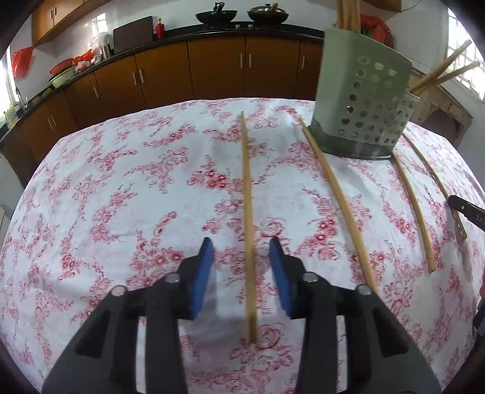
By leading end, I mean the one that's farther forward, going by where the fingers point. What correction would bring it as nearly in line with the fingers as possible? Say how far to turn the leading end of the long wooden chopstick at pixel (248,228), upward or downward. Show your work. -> Ends: upper (243,111); lower (252,343)
Axis, lower to upper (right, down, forward): [-0.02, -0.78, 0.63]
Fingers: [-0.01, -0.26, 0.97]
Result: Turn it down by 36 degrees.
